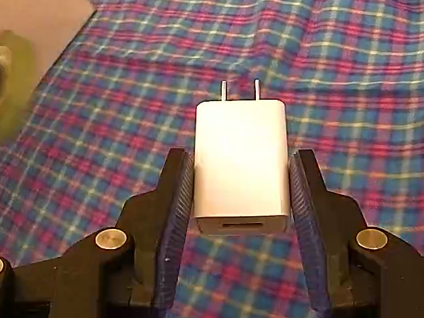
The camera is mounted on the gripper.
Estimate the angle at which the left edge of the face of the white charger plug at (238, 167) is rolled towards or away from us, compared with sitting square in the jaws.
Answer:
Away by 7 deg
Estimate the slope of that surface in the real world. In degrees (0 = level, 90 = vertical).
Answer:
10 deg
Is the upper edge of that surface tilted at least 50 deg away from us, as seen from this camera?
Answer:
No
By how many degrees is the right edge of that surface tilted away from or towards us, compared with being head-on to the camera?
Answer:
Towards by 8 deg
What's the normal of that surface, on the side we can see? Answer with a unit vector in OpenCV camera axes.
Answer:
x=-0.17, y=-0.47, z=-0.86
